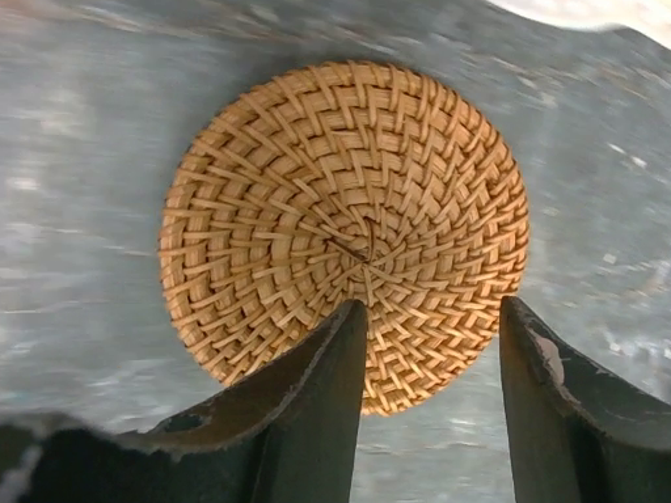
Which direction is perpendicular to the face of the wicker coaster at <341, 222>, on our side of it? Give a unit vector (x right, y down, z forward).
[0.18, 0.31, -0.93]

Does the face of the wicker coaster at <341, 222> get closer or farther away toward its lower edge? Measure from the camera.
Farther away

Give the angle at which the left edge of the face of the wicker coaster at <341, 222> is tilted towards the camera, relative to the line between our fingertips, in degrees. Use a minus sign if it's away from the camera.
20

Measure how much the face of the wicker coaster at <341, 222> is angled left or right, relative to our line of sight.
Right by 11°

